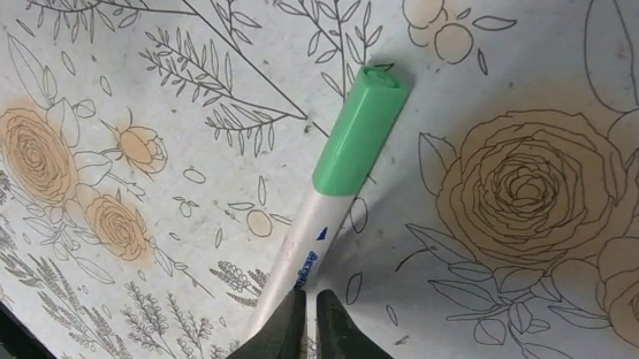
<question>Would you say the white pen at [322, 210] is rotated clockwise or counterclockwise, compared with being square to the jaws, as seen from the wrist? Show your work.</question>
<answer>Ends: upper [393, 75]; lower [254, 340]
Axis, lower to upper (right, down, forward): [0.39, -0.78, -0.49]
Fingers: [-0.01, -0.69, 0.73]
Result: CW</answer>
